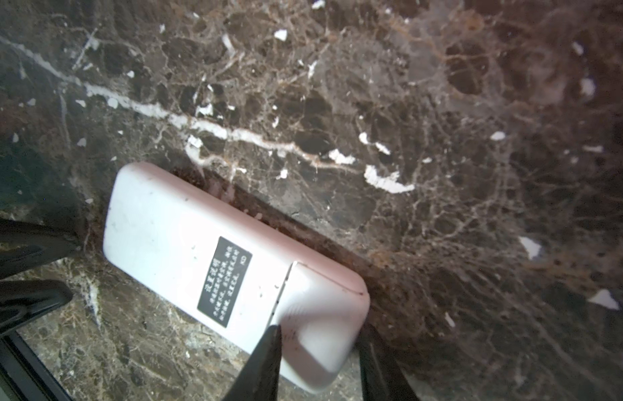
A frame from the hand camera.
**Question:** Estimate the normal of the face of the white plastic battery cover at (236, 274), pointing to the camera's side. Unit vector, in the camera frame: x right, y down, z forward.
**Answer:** (-0.27, 0.05, -0.96)

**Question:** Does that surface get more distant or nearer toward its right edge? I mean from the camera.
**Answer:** nearer

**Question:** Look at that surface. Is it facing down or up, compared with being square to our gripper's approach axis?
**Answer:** up

